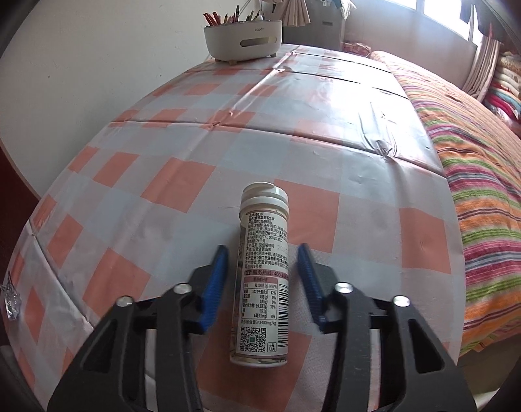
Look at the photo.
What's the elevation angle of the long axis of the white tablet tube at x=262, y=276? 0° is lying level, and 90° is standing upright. 1 degree
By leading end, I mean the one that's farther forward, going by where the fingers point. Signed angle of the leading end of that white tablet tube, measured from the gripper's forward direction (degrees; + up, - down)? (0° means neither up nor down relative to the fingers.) 40
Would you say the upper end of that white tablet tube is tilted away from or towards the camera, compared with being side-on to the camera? away
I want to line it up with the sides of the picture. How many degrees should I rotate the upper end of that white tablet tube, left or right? turn it left by 2 degrees
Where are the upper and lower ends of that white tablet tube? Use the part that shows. x=266, y=182 and x=258, y=367
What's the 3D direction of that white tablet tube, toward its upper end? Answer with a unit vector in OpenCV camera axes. x=0.04, y=-0.82, z=0.56
